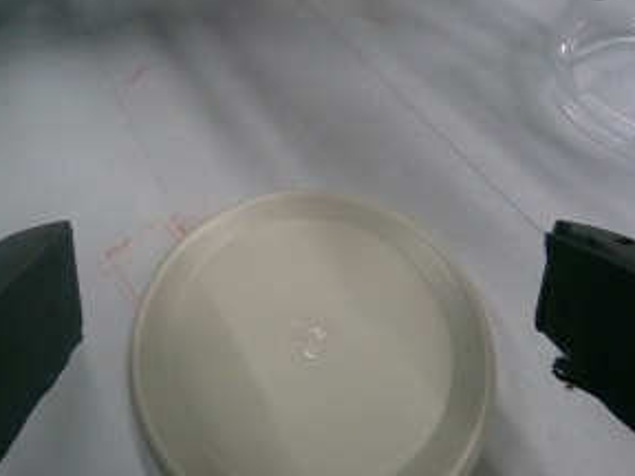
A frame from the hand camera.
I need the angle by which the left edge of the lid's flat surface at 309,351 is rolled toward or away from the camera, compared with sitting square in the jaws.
Away by 3°
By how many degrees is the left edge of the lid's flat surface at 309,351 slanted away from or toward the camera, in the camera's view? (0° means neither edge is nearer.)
Toward by 2°
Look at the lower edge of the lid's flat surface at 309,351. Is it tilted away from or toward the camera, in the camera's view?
Toward
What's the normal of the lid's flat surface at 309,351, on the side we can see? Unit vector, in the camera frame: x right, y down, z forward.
x=0.05, y=-0.54, z=-0.84
